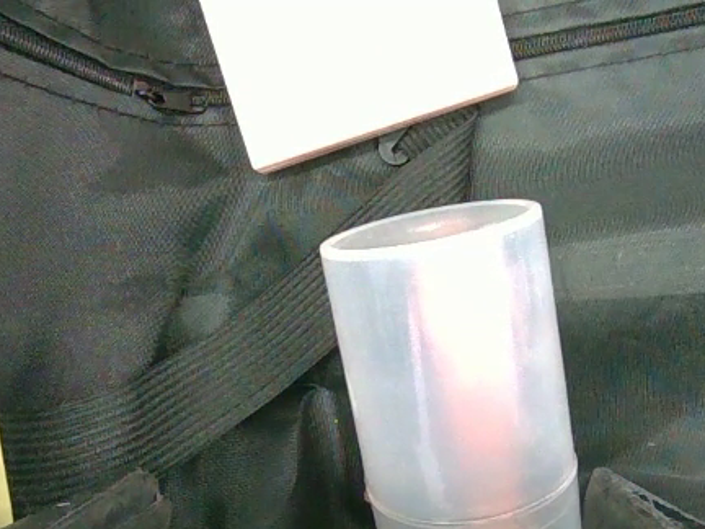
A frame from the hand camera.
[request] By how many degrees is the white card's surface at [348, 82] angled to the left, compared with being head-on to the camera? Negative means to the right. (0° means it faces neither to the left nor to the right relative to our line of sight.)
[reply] 8
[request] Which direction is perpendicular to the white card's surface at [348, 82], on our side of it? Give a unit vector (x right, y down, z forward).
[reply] x=-0.14, y=0.03, z=-0.99
